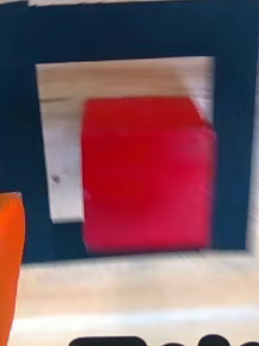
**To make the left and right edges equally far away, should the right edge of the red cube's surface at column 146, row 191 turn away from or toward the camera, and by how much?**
turn it 5 degrees toward the camera

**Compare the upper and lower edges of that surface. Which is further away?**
the lower edge

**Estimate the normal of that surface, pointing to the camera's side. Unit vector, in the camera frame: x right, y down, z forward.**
x=0.06, y=0.36, z=-0.93

